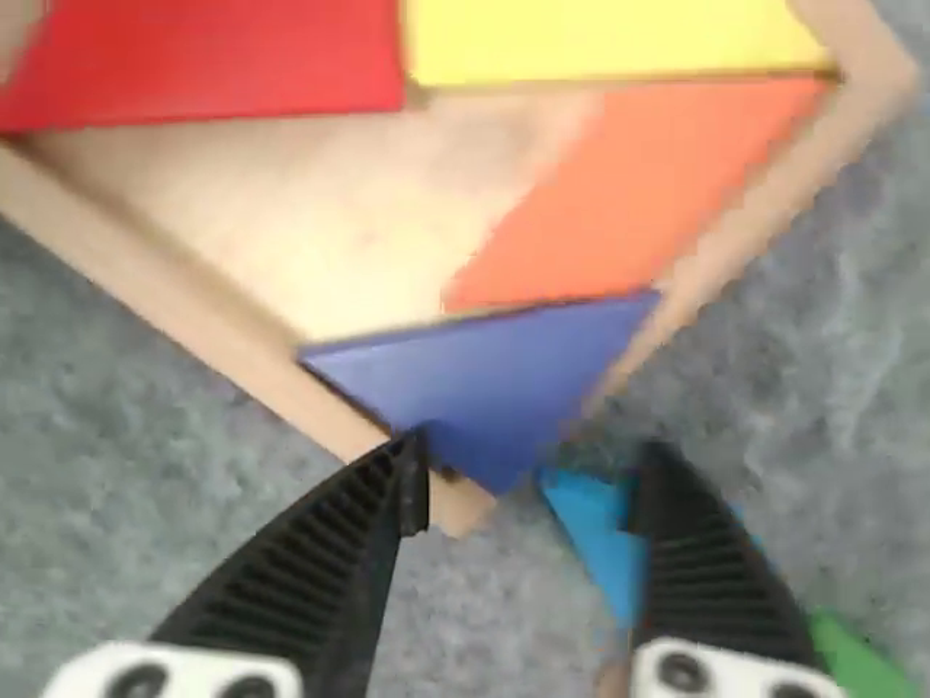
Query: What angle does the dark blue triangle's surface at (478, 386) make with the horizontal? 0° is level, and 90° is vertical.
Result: 2°
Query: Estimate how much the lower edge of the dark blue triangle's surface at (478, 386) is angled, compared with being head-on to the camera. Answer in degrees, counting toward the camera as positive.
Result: -24
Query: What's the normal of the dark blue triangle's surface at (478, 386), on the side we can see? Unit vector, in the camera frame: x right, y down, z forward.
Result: x=-0.01, y=0.35, z=-0.94
